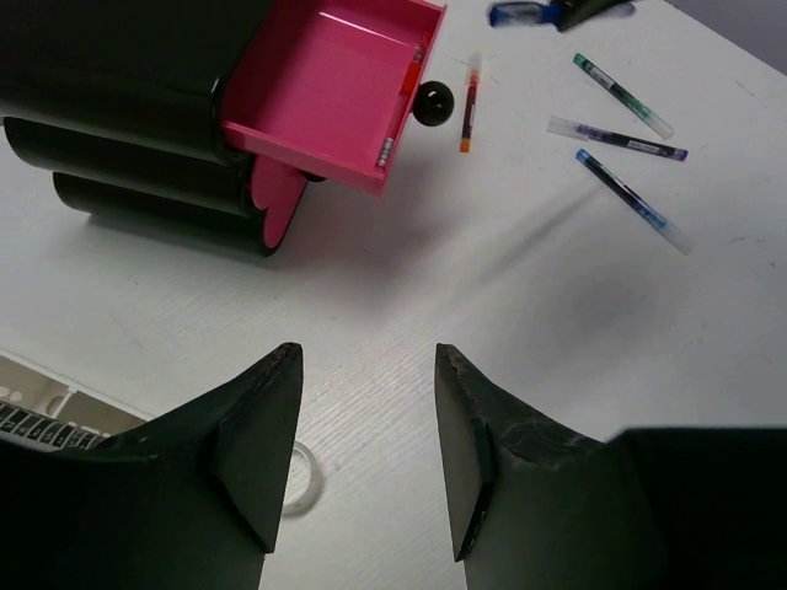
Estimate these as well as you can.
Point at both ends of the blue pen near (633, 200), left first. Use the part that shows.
(578, 152) and (691, 251)
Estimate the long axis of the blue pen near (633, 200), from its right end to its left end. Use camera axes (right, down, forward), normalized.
[-0.63, -0.72, 0.28]
